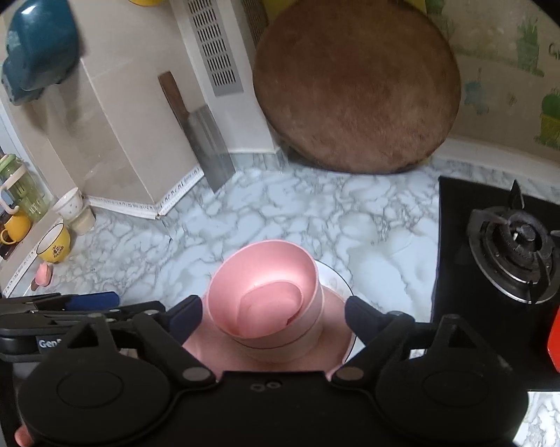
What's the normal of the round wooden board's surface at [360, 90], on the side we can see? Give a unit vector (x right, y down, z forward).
x=-0.32, y=0.72, z=-0.61
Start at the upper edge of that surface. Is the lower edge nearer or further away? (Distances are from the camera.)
further away
